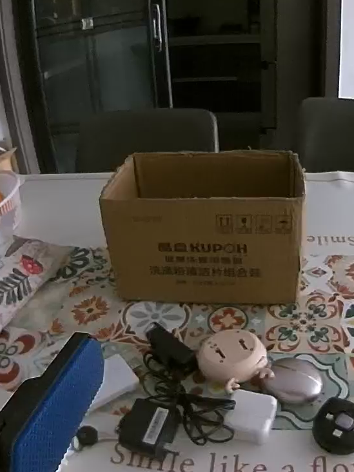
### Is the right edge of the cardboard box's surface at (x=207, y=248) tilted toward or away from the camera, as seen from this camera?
toward

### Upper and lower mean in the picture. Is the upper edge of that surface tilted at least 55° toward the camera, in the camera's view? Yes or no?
no

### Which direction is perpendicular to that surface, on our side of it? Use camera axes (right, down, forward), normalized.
(-0.21, 0.56, -0.80)

